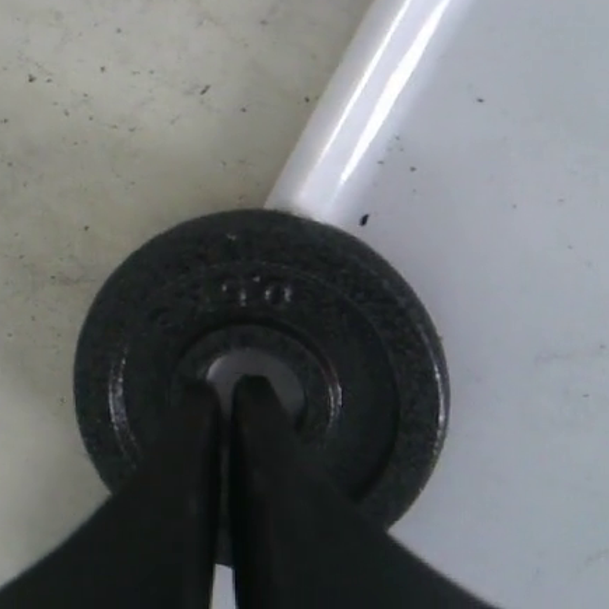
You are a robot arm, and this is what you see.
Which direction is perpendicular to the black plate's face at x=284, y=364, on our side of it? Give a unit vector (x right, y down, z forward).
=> [-0.10, 0.25, -0.96]
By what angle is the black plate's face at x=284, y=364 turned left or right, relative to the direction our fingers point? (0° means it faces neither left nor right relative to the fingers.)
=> 13 degrees left
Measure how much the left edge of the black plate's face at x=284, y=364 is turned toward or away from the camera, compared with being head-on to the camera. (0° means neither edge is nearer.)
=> 8 degrees away from the camera
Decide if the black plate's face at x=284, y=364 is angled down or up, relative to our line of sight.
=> Down
